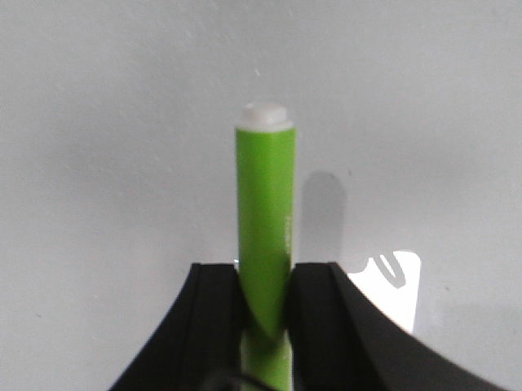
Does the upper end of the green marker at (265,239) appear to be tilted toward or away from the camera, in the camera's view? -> Toward the camera
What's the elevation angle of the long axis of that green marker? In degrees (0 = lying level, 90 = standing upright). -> 8°
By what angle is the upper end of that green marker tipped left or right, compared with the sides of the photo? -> 0°
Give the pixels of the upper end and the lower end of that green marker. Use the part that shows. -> (265,103) and (264,390)
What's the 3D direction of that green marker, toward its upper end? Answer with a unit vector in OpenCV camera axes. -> (0.00, -0.94, -0.35)
